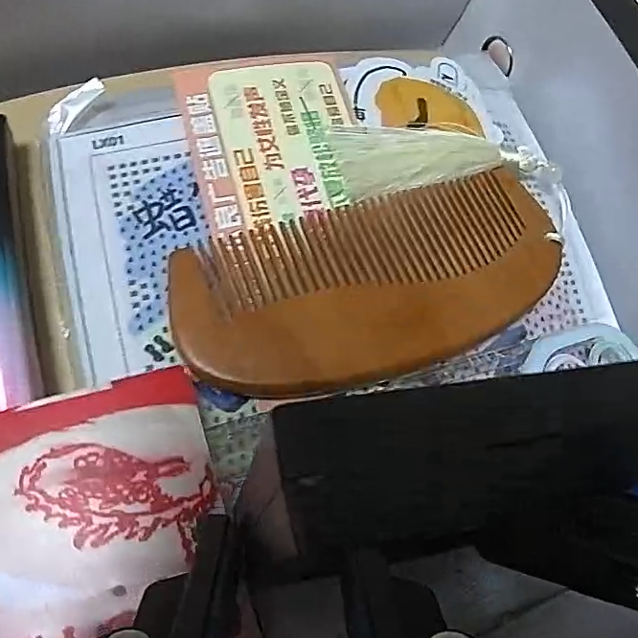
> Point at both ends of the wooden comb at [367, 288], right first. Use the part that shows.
[557, 229] and [178, 352]
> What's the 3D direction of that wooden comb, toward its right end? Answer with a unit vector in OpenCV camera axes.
[0.90, -0.31, 0.31]
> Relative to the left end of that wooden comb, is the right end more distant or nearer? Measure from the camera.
more distant
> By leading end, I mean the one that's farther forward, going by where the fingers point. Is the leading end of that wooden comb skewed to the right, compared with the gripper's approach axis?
yes
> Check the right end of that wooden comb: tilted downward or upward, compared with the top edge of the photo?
up
